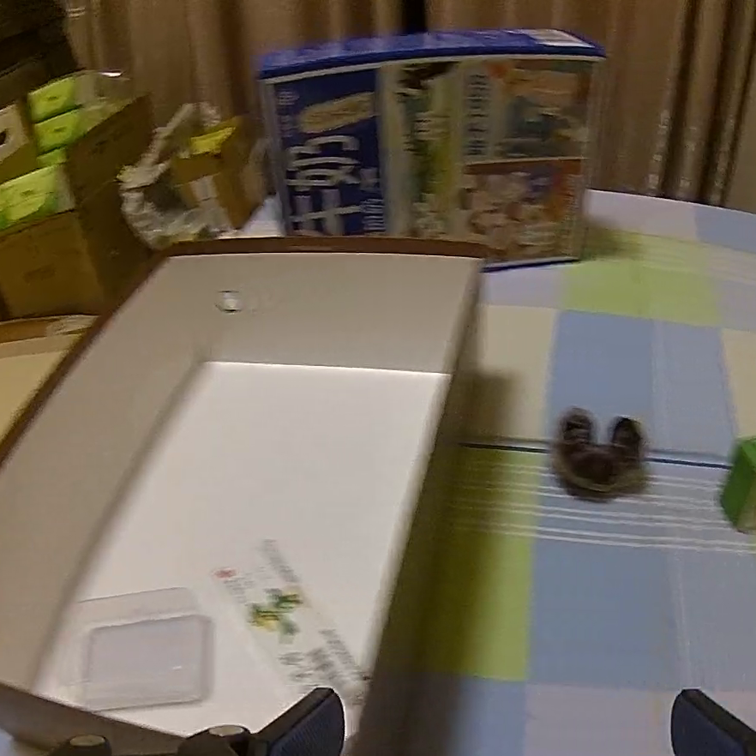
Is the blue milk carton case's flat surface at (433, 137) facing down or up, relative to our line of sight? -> down
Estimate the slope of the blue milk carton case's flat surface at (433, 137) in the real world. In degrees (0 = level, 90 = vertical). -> 88°
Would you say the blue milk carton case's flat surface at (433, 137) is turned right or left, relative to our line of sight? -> right
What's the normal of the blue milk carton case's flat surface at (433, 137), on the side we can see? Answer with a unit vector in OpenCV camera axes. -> x=0.17, y=0.62, z=-0.76
